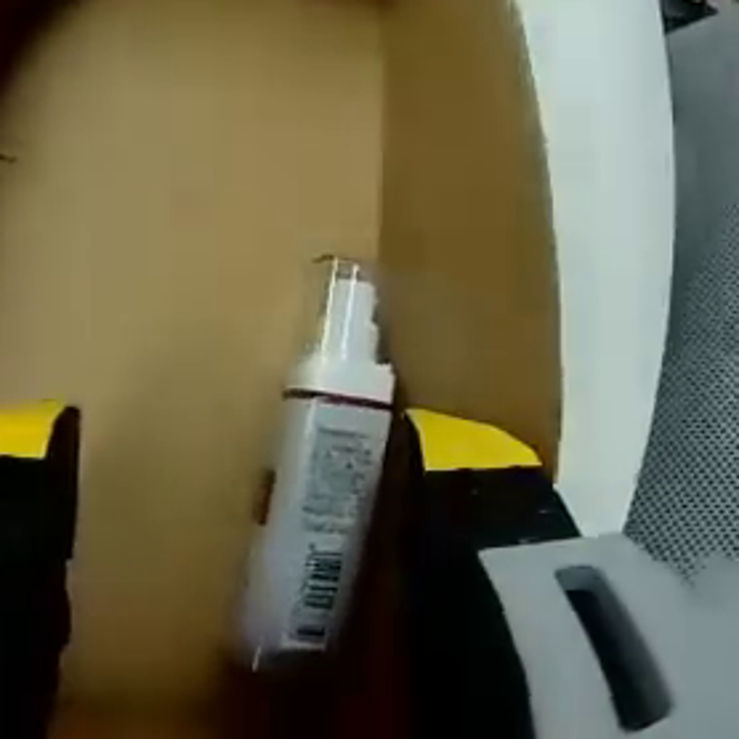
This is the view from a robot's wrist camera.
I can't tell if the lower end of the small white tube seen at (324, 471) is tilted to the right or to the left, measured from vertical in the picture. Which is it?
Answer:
To the left
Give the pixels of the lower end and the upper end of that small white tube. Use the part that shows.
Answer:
(274, 672) and (359, 261)
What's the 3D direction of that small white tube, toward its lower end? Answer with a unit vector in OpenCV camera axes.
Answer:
[-0.13, 0.97, -0.19]
